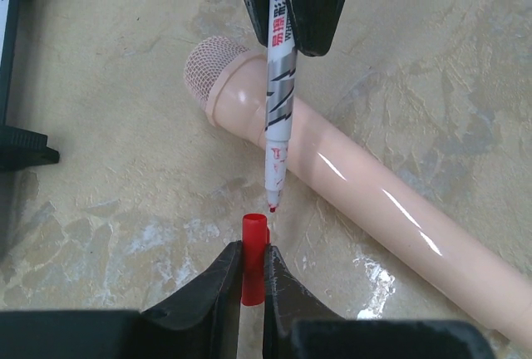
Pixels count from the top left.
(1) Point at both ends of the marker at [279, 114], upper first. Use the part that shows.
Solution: [285, 0] and [273, 212]
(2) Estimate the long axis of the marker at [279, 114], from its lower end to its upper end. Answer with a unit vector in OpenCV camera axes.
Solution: [0.04, -0.91, -0.41]
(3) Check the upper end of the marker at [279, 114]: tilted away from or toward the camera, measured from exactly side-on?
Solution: Toward the camera
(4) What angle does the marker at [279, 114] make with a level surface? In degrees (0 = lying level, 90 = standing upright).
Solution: 45 degrees
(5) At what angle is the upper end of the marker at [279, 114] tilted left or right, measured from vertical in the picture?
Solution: 3 degrees right
